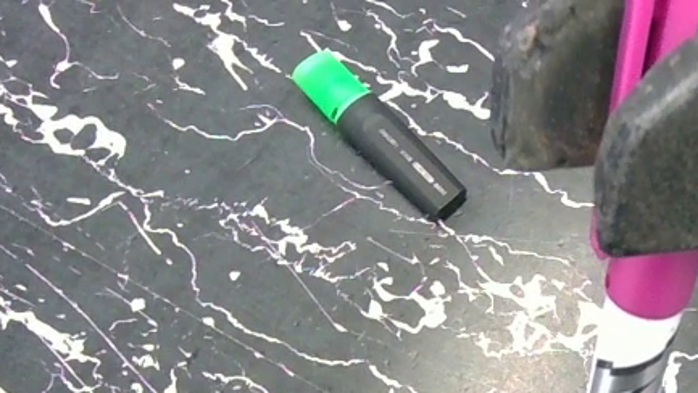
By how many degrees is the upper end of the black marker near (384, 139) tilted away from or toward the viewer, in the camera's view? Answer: 26° away
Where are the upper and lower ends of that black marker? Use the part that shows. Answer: (304, 59) and (455, 211)
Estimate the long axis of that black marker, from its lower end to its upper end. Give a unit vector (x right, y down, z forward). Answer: x=-0.63, y=-0.66, z=0.41
